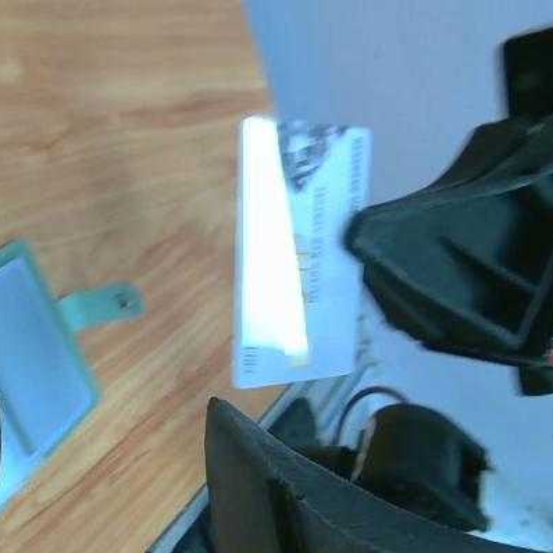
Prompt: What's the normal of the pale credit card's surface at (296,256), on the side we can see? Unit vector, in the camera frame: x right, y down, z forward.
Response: [0.63, 0.07, -0.77]

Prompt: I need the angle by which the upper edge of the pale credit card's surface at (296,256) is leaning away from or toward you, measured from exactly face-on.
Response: Toward me by 3 deg.

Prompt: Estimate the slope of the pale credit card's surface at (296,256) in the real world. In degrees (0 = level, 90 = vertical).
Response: 30 deg.

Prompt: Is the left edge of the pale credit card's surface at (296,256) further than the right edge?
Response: No.

